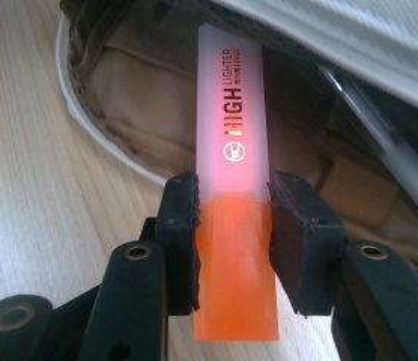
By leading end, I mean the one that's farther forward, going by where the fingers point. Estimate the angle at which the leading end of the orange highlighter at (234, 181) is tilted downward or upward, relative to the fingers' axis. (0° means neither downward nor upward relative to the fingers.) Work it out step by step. Ends: upper (231, 22); lower (236, 340)
Axis, lower to upper (right, down, forward): (0.01, -0.94, 0.34)
Fingers: (-0.01, -0.31, 0.95)
Result: up by 52°
